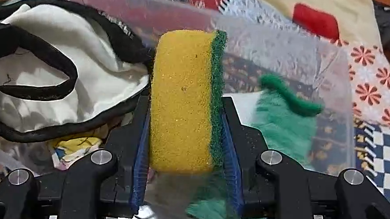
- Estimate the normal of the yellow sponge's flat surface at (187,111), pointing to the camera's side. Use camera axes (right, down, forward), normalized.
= x=0.09, y=-0.21, z=-0.97
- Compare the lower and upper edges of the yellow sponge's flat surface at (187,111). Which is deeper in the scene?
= Upper.
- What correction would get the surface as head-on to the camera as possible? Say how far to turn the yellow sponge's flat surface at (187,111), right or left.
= Turn it left by 4 degrees.
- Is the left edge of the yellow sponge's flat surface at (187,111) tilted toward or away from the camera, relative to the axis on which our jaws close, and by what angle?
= Toward by 2 degrees.
